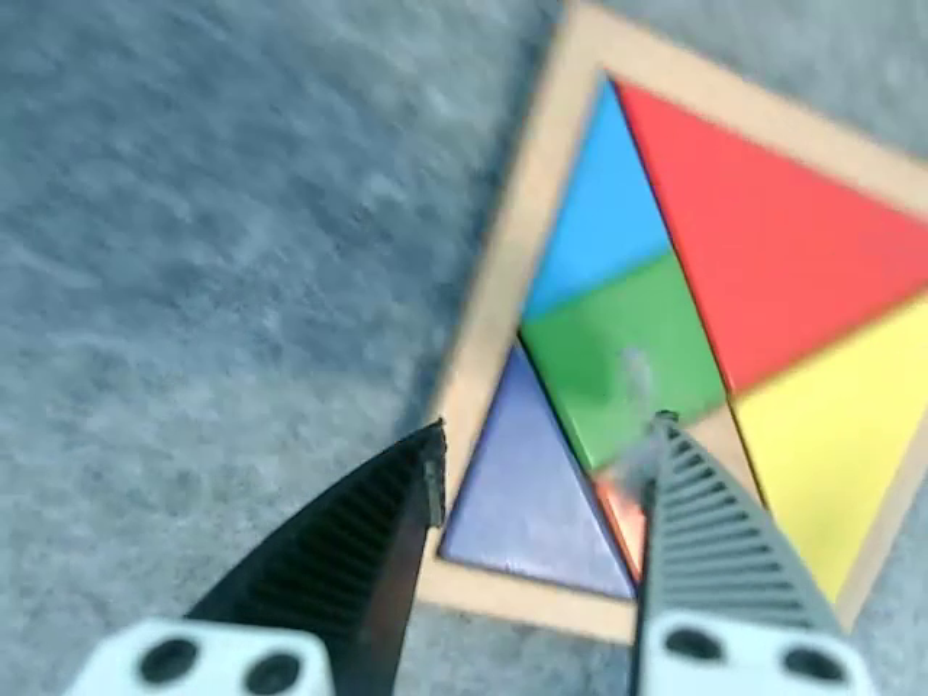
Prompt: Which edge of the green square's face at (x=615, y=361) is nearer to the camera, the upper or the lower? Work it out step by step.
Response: Normal (right, down, forward): [0.19, 0.19, -0.96]
Result: The upper edge.

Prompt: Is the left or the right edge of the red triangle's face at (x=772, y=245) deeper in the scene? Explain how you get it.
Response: Normal (right, down, forward): [0.25, 0.13, -0.96]
Result: The right edge.

